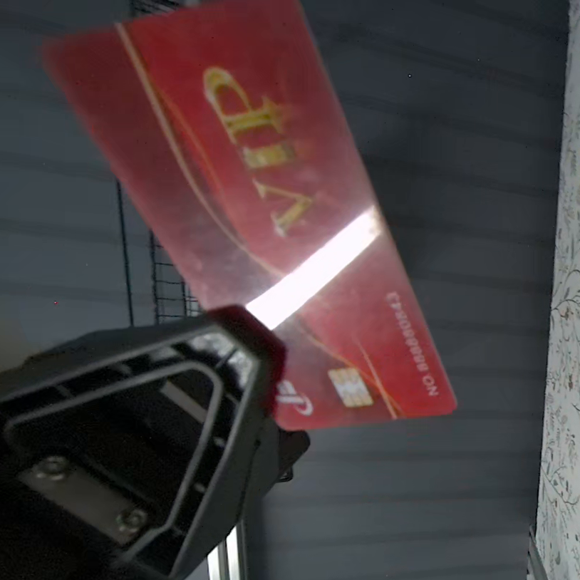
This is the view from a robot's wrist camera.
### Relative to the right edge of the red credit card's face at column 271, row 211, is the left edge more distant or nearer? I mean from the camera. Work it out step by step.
Normal (right, down, forward): (-0.55, 0.40, -0.73)
Result: more distant

